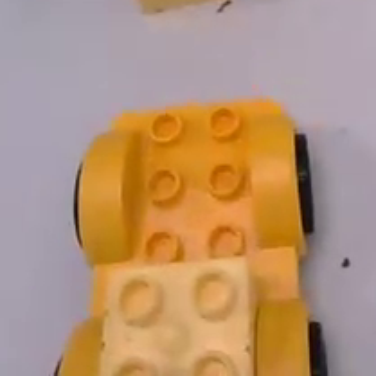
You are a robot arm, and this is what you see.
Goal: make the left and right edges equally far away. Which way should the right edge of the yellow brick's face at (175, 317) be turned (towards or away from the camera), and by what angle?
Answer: turn it away from the camera by 14 degrees
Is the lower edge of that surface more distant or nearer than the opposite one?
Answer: nearer
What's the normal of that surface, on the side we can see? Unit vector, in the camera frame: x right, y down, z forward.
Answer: (-0.23, -0.36, -0.91)
